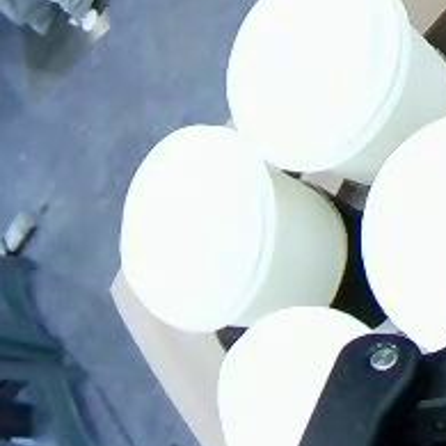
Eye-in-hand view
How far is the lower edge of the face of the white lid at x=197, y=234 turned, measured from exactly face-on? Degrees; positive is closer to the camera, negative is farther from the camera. 7
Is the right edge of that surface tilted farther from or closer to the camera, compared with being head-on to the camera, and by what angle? 39° closer to the camera.
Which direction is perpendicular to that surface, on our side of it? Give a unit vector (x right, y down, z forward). (-0.60, -0.10, -0.79)
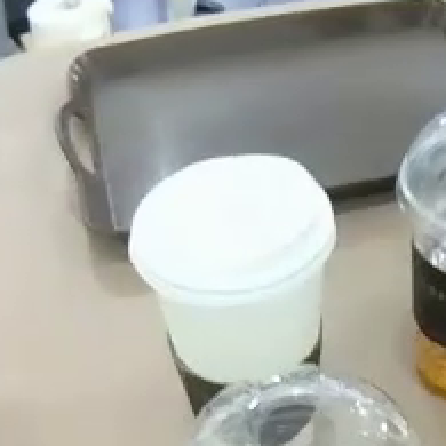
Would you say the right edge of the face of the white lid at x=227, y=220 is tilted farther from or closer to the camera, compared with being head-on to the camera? Closer to the camera.
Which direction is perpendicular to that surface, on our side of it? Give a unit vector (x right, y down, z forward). (-0.18, -0.76, -0.62)
